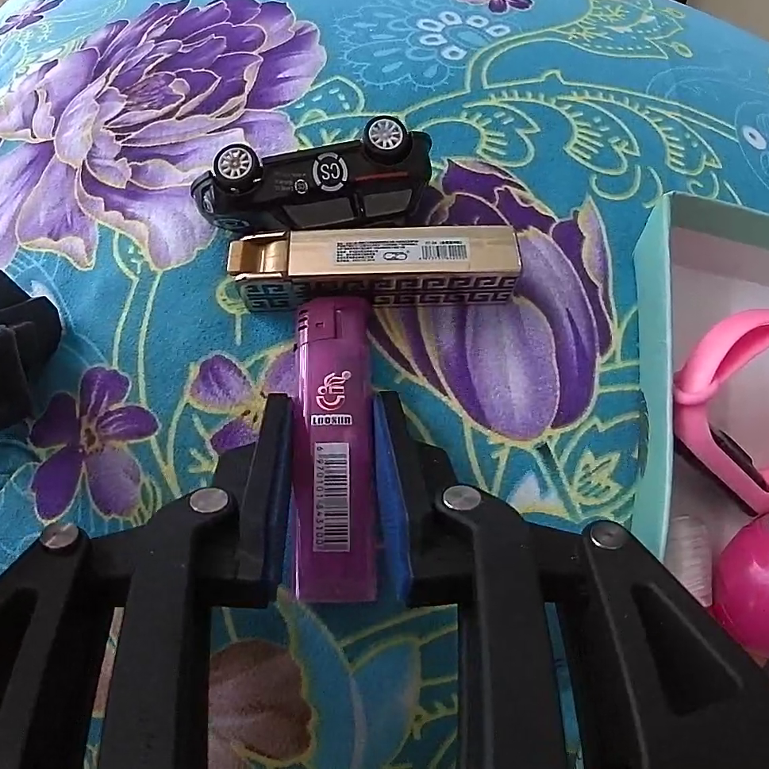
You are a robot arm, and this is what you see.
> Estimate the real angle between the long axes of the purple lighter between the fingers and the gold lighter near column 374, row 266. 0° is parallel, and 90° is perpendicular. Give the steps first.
Ends: lower column 337, row 602; upper column 329, row 297
Axis, upper to lower (right, down, forward): x=0.07, y=0.95, z=-0.31
Other ends: right column 521, row 265; left column 227, row 269
Other axis, left to right: x=1.00, y=-0.01, z=0.04
Result: 87 deg
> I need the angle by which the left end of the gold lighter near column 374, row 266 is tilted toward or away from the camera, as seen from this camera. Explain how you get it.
Ends: left column 227, row 269; right column 521, row 265
Axis, right to left (right, down, forward): x=-1.00, y=0.01, z=-0.04
Result: 1 deg toward the camera
